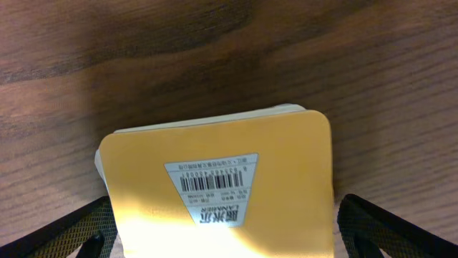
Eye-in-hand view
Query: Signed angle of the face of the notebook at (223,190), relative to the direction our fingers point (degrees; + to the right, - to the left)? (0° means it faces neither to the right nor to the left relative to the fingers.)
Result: -1
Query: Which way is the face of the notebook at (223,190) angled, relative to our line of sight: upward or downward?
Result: Down.
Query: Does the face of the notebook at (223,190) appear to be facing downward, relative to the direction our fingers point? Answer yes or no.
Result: No.
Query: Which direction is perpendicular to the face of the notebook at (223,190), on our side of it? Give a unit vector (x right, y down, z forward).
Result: [-0.02, 0.21, -0.98]
